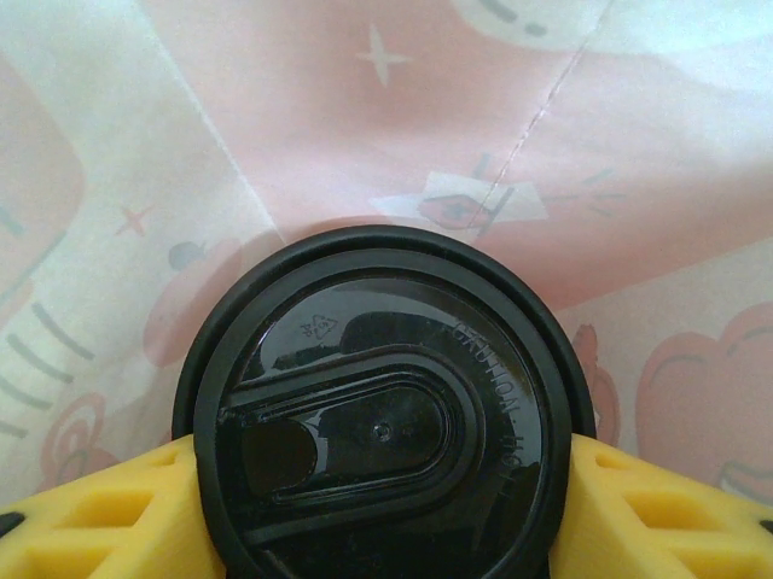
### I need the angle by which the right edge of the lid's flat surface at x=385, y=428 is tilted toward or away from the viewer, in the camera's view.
2 degrees away from the viewer

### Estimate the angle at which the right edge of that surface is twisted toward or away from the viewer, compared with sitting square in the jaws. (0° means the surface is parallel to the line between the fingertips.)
3 degrees away from the viewer

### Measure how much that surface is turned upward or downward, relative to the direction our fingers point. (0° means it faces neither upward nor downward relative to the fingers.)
40 degrees upward

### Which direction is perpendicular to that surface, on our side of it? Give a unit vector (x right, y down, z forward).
[0.04, -0.24, -0.97]

